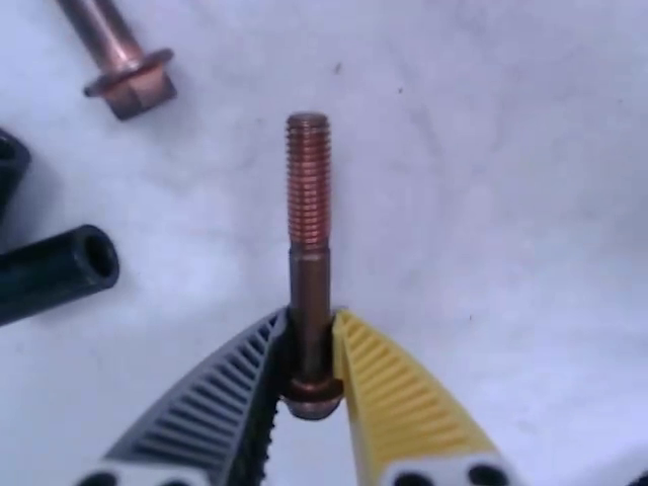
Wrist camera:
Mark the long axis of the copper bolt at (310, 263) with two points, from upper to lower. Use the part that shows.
(309, 112) and (311, 419)
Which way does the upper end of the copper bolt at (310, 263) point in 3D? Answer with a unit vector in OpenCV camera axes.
x=0.00, y=-0.95, z=-0.31
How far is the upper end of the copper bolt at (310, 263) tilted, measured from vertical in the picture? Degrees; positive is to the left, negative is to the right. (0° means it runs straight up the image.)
0
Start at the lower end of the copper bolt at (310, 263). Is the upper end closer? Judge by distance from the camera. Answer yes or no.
yes
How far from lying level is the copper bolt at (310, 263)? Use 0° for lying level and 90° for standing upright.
10 degrees
